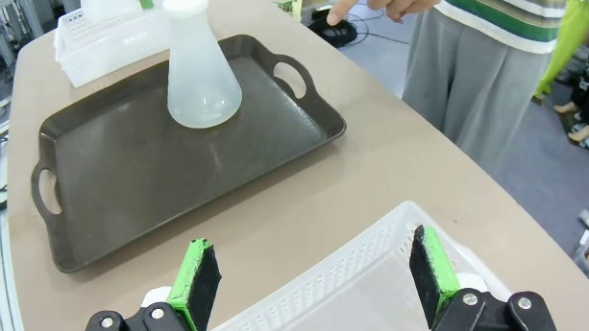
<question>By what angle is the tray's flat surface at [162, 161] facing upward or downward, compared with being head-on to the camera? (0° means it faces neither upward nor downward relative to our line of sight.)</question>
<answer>upward by 41°</answer>
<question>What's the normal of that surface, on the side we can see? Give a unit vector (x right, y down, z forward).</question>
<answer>[-0.01, -0.62, -0.79]</answer>
